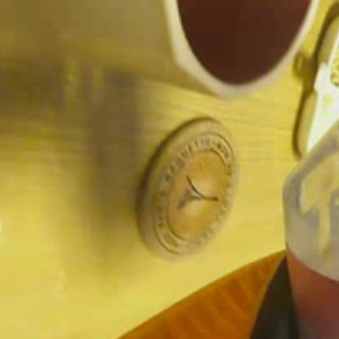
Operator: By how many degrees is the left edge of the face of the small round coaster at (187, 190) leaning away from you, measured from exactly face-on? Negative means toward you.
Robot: -50
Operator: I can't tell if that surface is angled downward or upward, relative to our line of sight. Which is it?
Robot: down
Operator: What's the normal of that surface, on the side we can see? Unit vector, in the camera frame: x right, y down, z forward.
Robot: x=0.73, y=0.15, z=-0.66
